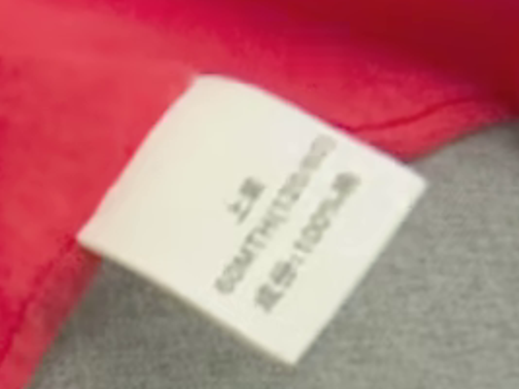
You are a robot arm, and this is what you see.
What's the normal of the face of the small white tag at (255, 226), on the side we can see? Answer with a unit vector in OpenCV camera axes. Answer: x=-0.10, y=-0.47, z=-0.88
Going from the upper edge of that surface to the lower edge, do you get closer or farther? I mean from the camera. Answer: closer
